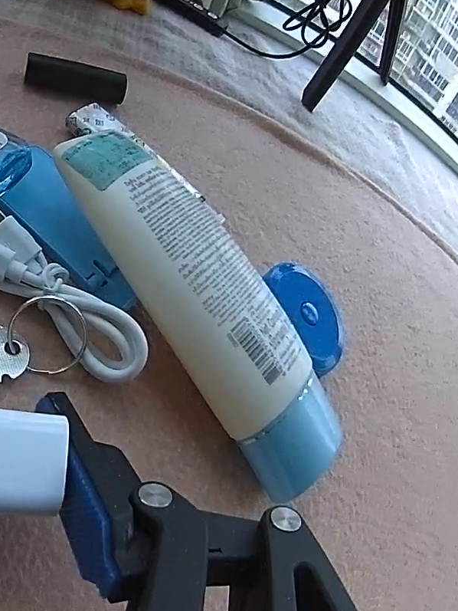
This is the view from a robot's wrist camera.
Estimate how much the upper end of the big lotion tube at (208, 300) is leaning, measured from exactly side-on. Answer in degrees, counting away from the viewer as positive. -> 0
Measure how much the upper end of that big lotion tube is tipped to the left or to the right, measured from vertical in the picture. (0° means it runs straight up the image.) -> 34° left
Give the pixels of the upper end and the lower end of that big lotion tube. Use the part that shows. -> (74, 131) and (312, 486)
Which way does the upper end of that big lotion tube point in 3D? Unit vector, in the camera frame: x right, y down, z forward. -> (-0.59, -0.81, -0.04)
